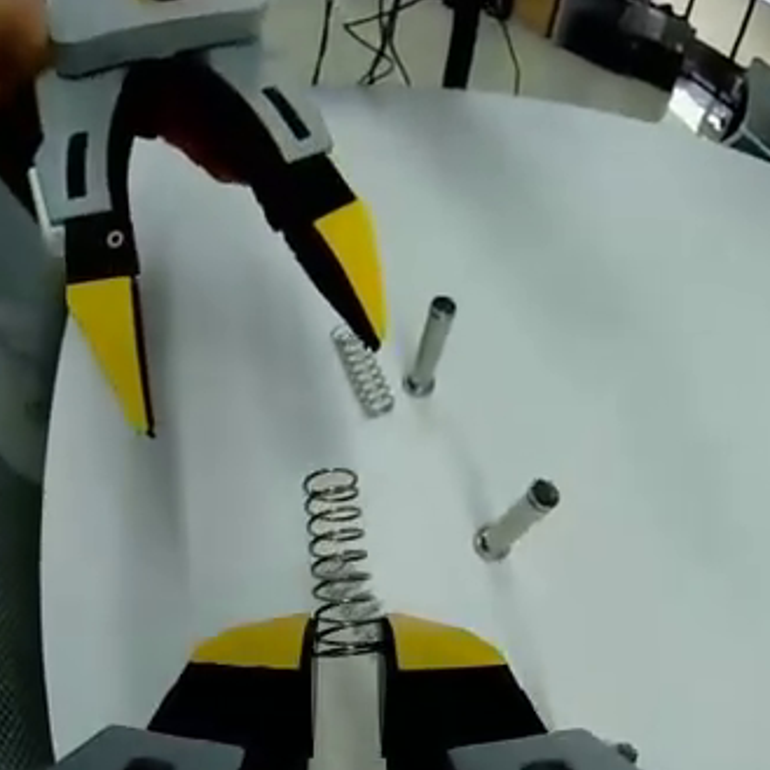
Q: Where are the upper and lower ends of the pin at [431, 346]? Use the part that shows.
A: [447, 296] and [414, 395]
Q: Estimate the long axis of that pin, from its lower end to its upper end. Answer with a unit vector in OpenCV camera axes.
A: (0.13, -0.55, -0.82)
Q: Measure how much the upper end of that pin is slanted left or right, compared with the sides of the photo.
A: right by 18 deg
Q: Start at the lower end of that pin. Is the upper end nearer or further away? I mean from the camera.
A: nearer
